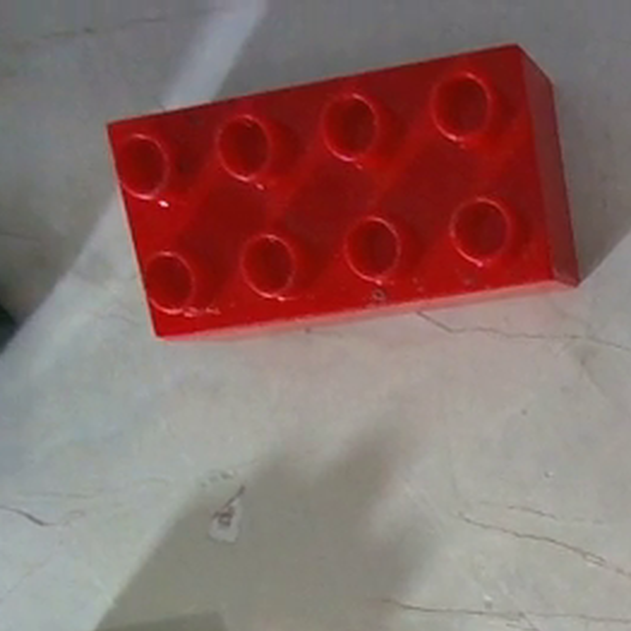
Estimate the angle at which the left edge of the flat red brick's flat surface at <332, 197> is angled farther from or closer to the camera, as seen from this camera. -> 25 degrees farther
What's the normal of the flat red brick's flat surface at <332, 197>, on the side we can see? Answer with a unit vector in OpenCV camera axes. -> x=-0.44, y=-0.01, z=-0.90
